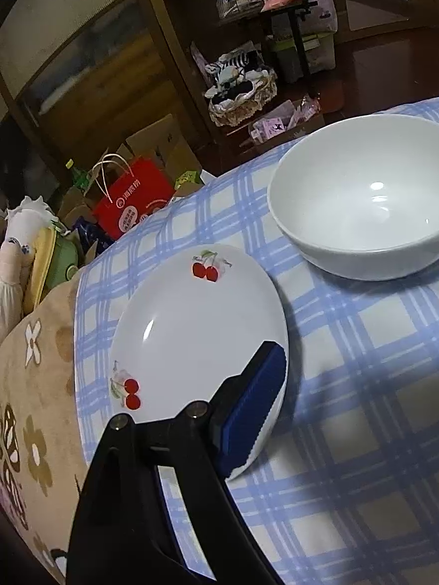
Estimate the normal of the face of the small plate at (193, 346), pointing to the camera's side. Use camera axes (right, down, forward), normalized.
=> x=-0.53, y=-0.41, z=-0.74
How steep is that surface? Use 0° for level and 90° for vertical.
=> 2 deg
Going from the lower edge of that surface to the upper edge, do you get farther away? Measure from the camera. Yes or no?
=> Yes
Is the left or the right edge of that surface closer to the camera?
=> Right
